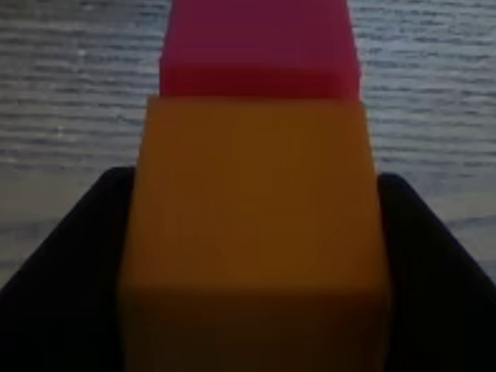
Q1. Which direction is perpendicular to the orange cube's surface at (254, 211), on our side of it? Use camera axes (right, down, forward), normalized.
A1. x=0.01, y=-0.57, z=-0.82

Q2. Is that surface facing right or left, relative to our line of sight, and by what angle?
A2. 1 degree right

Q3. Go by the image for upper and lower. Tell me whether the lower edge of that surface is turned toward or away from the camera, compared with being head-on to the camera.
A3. Toward the camera

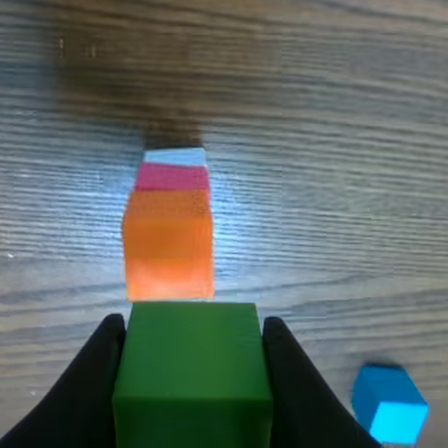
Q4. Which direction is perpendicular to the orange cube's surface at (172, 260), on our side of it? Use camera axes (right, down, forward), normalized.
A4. x=0.05, y=0.32, z=-0.95

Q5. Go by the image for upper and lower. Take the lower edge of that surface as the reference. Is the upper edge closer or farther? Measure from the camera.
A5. Closer

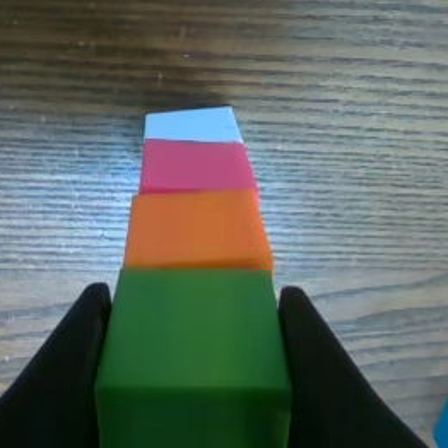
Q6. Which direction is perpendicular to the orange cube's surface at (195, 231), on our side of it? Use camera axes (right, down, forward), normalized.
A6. x=0.02, y=-0.79, z=-0.61

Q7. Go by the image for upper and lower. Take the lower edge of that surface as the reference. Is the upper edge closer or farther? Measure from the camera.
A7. Farther

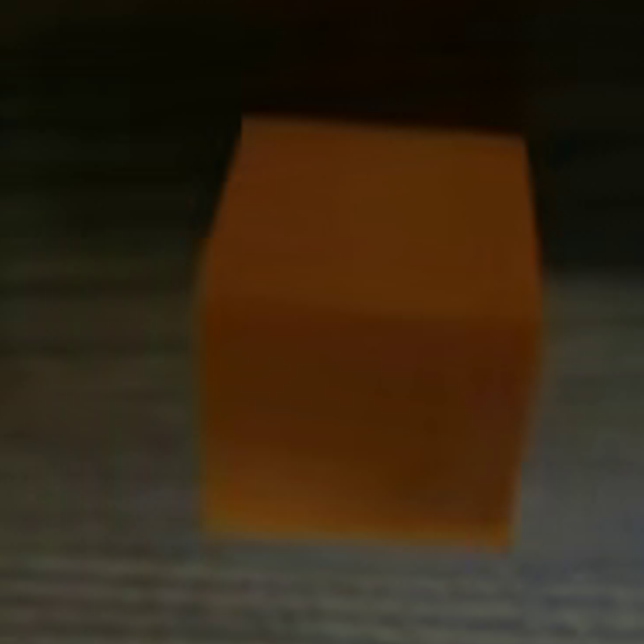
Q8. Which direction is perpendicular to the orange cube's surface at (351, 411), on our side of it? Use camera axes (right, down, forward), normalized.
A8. x=-0.11, y=0.56, z=-0.82

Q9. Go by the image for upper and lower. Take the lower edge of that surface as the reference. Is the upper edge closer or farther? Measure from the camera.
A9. Closer

